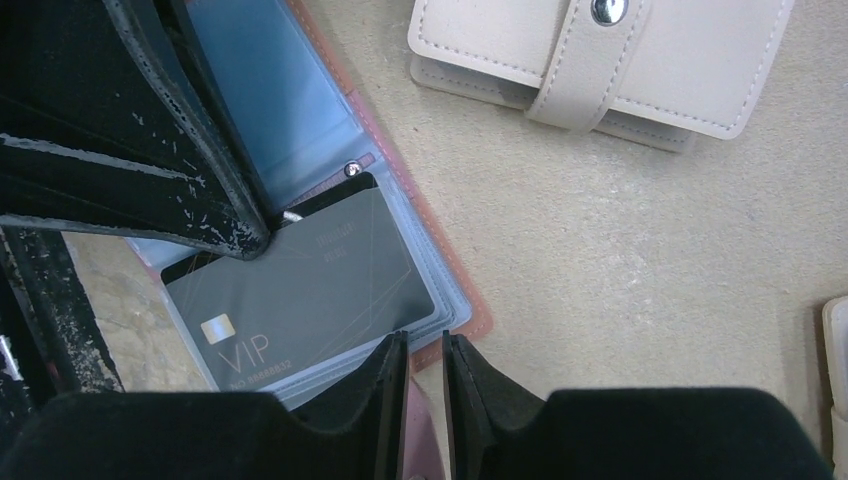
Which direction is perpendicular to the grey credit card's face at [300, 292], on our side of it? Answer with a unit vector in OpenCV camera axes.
(0.00, 0.12, -0.99)
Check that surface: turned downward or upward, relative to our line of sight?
down
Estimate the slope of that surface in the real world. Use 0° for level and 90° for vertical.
3°
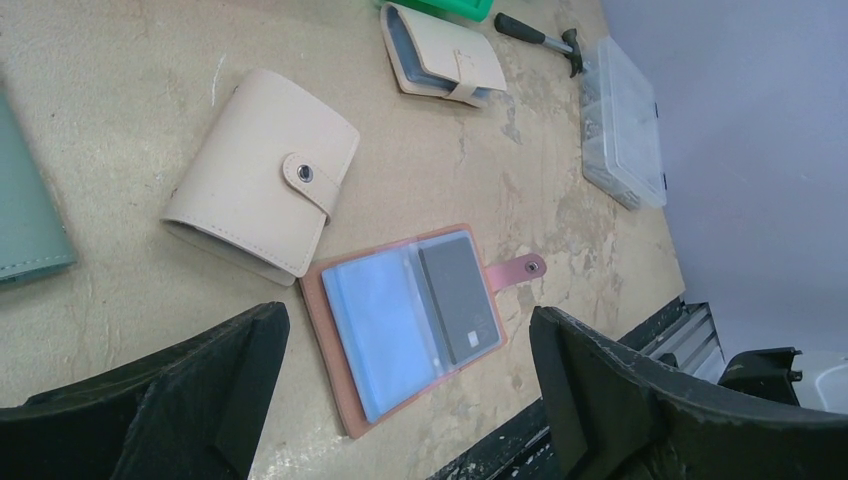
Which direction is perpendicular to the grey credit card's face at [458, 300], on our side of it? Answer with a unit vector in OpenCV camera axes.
(0.62, -0.23, -0.75)
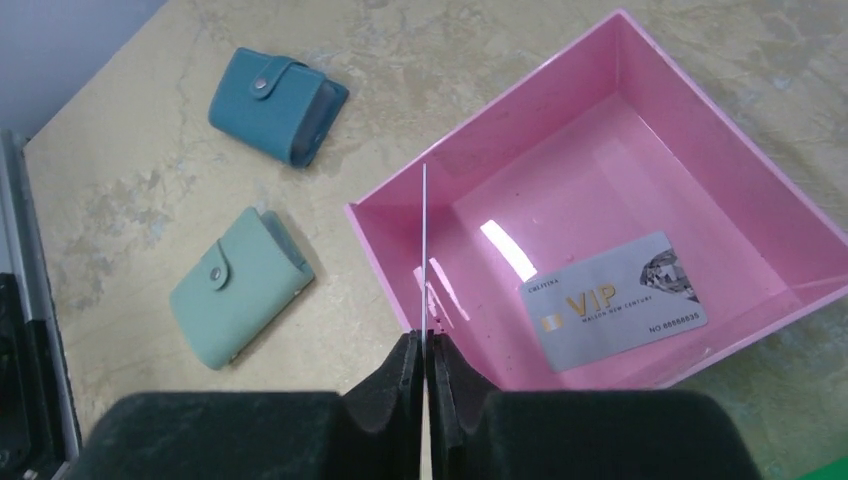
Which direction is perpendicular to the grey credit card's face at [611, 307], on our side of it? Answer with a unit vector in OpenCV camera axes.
(-0.39, -0.21, -0.90)
